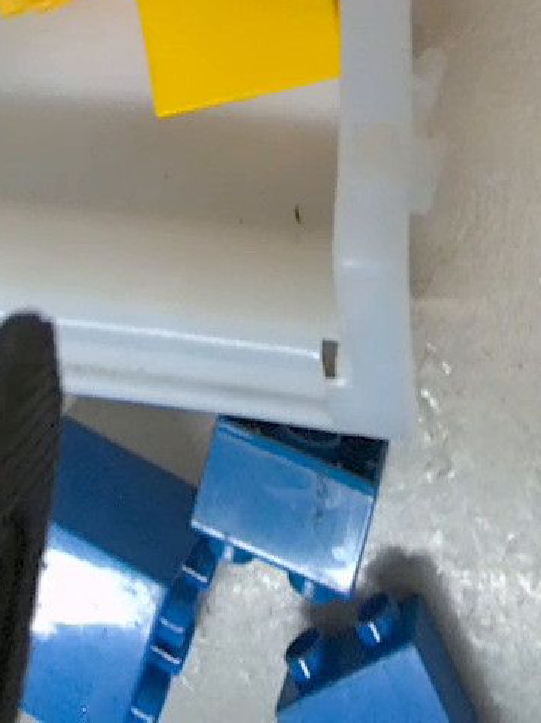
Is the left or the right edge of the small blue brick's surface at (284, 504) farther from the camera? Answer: left
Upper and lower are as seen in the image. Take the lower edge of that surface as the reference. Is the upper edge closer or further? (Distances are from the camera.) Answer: closer
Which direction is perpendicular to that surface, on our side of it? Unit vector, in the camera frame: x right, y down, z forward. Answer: x=-0.26, y=0.35, z=-0.90
